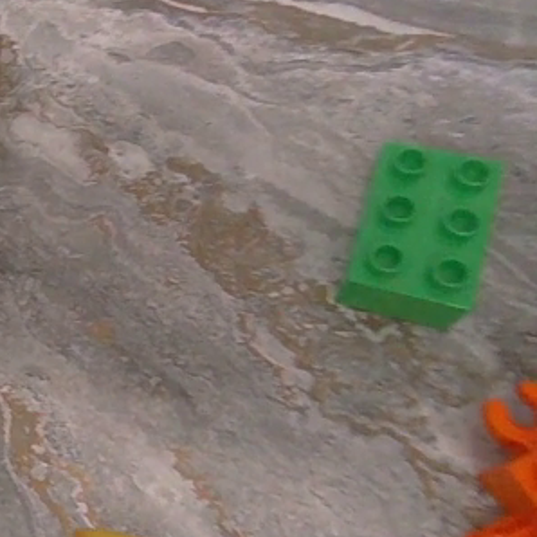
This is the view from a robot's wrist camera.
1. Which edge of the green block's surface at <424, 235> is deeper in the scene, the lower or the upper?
Upper
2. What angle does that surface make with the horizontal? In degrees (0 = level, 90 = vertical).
2°
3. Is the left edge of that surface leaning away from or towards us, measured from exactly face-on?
Towards
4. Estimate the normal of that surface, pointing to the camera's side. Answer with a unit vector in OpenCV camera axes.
[0.10, -0.38, -0.92]
